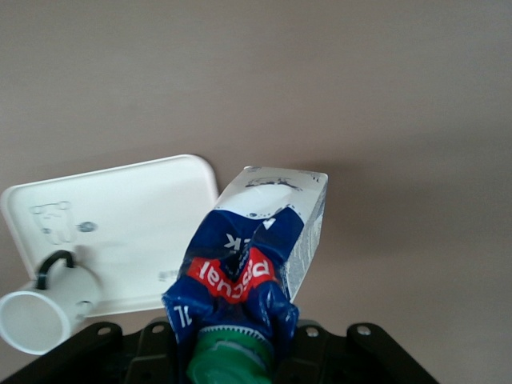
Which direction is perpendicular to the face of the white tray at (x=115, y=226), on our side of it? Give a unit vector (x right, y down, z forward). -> [-0.06, 0.25, -0.96]
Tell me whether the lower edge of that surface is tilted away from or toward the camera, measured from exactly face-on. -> away from the camera
